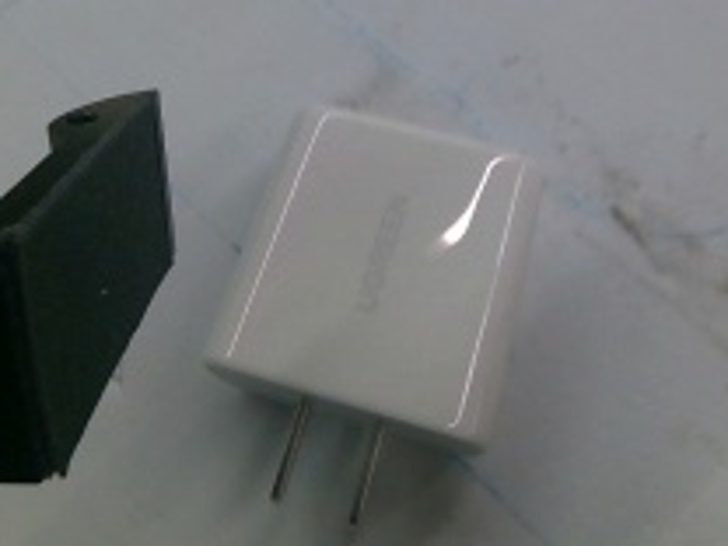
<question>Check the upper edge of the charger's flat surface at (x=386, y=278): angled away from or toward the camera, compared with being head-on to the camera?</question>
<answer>Away from the camera.</answer>
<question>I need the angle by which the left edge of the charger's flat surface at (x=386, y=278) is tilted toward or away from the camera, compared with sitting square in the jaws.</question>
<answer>Away from the camera by 1 degree.</answer>
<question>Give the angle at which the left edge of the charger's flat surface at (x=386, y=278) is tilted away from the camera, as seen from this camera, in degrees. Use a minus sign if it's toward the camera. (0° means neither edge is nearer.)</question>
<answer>1</answer>
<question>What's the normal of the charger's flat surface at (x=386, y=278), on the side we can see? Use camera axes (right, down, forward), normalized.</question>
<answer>x=-0.05, y=-0.29, z=-0.96</answer>
